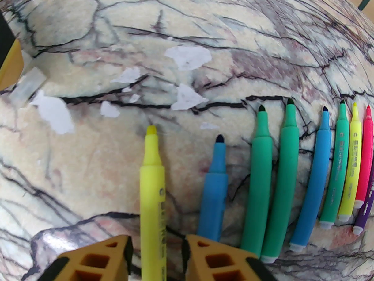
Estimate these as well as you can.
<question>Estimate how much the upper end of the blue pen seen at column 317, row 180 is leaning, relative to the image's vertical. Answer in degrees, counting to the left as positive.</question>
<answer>-12</answer>
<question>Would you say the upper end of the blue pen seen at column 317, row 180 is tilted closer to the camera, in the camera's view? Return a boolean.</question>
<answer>false</answer>
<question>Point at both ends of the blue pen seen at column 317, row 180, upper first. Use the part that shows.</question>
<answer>column 325, row 106 and column 295, row 251</answer>
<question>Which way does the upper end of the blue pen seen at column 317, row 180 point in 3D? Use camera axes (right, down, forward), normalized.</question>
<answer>(0.35, -0.90, 0.26)</answer>
